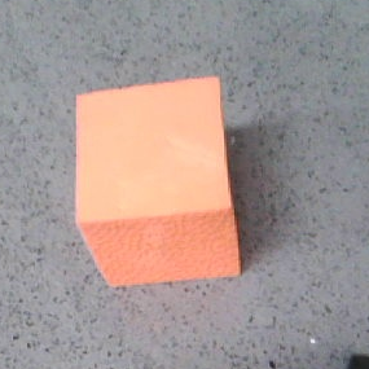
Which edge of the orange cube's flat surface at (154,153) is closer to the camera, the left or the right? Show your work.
Normal (right, down, forward): [-0.11, -0.54, -0.83]
Result: right
